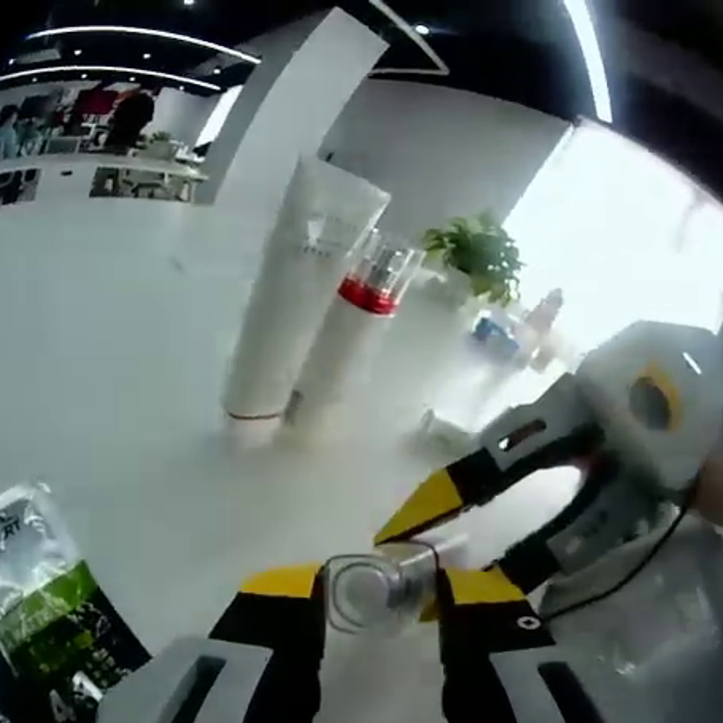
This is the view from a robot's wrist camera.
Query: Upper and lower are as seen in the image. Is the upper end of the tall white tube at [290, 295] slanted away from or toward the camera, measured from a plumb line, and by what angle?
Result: away from the camera by 2 degrees
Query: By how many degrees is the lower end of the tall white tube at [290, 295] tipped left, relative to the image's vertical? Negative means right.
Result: 20
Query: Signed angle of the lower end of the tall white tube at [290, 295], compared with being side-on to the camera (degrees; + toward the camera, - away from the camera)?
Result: -21
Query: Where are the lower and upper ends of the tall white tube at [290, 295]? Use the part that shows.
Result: [250, 427] and [344, 170]
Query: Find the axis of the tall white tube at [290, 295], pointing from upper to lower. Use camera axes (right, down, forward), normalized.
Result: [-0.39, 0.83, 0.40]
